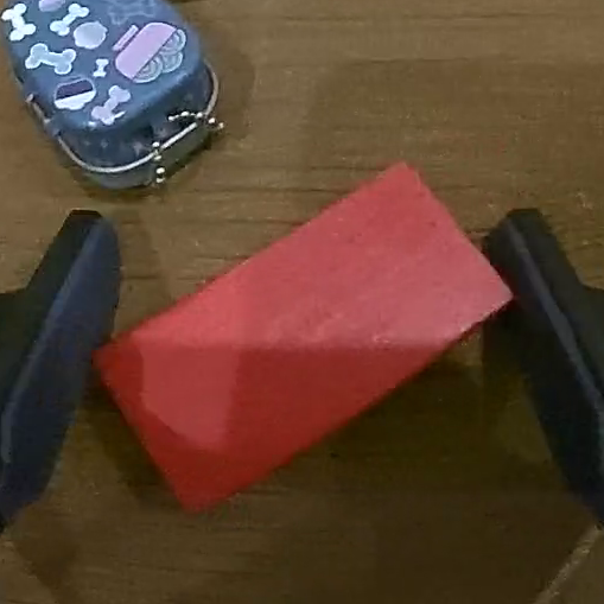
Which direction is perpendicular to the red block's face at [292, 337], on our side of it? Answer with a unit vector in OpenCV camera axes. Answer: [-0.04, -0.17, -0.98]
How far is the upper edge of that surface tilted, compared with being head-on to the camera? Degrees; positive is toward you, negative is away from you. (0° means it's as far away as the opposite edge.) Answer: -7
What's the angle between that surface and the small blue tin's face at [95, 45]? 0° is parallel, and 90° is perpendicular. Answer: 5 degrees.
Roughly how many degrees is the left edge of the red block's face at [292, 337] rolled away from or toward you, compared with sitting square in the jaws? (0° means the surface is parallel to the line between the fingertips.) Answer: 3 degrees away.
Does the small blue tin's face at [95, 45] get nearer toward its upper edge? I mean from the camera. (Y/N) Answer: N
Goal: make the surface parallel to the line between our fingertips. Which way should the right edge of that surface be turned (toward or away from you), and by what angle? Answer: Turn it 1 degree away from me.
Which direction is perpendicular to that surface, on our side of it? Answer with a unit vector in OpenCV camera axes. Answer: [-0.01, -0.26, -0.97]
